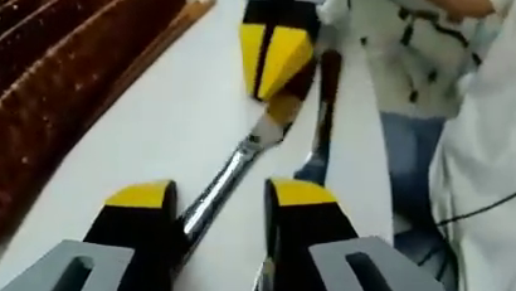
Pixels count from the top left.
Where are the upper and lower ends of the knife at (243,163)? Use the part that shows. (315,62) and (161,255)
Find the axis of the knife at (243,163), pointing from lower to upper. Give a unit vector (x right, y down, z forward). x=0.50, y=-0.67, z=0.55
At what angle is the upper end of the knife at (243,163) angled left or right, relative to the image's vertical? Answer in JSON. {"direction": "right", "degrees": 38}
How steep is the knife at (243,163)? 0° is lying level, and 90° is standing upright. 0 degrees
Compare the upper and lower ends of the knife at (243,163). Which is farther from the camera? Upper
